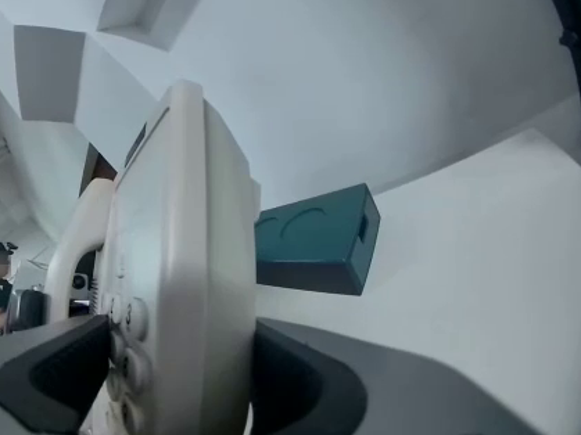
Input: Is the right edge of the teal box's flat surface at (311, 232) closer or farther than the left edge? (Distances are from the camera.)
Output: Closer.
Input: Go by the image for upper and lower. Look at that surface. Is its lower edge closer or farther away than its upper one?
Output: Closer.
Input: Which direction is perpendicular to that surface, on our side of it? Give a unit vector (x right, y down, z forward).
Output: (-0.49, -0.74, -0.46)
